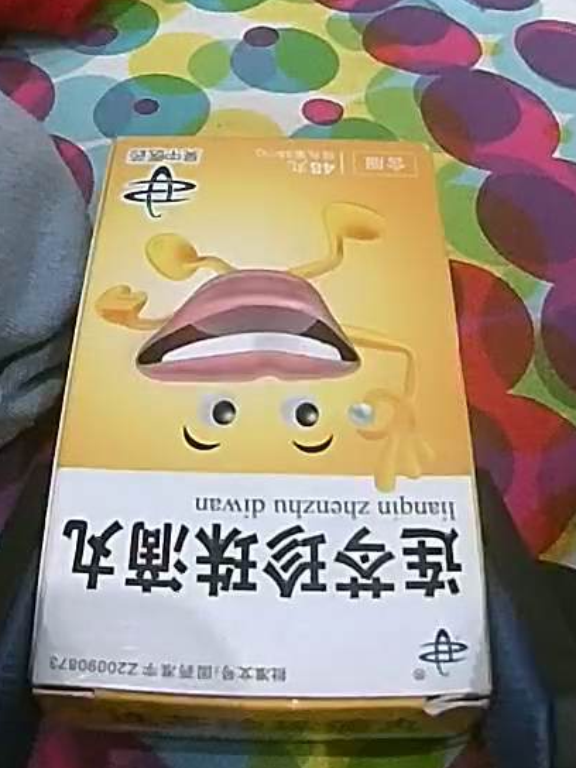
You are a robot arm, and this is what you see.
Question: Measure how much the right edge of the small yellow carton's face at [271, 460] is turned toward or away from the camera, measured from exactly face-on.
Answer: 1 degree away

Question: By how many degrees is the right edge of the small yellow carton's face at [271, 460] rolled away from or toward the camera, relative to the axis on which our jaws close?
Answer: 0 degrees

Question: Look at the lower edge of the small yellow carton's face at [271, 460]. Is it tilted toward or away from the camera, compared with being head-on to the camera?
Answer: toward

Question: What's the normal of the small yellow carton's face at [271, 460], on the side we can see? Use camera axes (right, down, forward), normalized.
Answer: (0.02, -0.50, -0.87)

